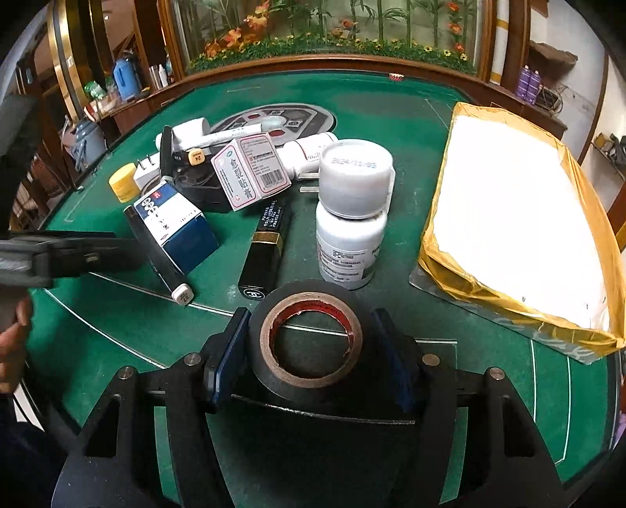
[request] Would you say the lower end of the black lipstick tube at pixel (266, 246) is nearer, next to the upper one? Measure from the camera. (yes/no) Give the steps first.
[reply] Ends: lower (252, 300); upper (281, 193)
Axis, upper to lower (right, down, forward): (-0.11, 0.82, -0.56)
Result: yes
